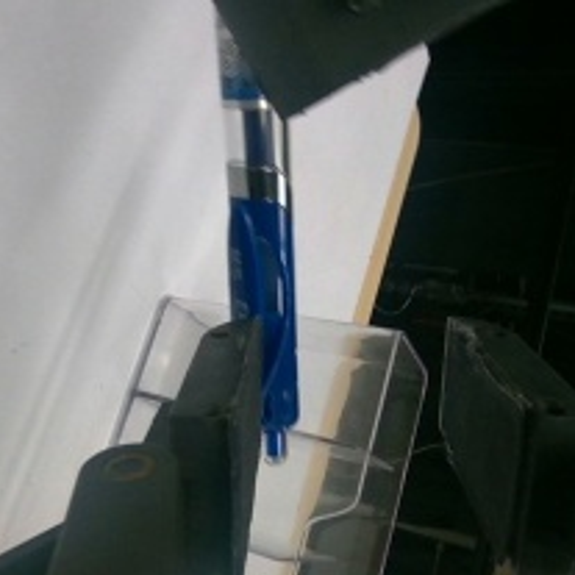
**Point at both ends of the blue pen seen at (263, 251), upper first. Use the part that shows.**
(236, 22) and (287, 461)

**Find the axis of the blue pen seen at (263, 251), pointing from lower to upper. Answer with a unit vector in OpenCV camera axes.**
[-0.09, -0.93, -0.37]

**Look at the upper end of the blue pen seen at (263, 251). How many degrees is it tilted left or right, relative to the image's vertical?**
7 degrees left

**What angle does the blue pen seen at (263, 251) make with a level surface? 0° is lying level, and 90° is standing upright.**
1 degree

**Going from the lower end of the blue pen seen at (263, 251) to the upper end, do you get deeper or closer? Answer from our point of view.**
closer

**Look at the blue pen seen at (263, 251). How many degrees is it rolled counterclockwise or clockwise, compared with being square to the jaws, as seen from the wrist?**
5 degrees counterclockwise

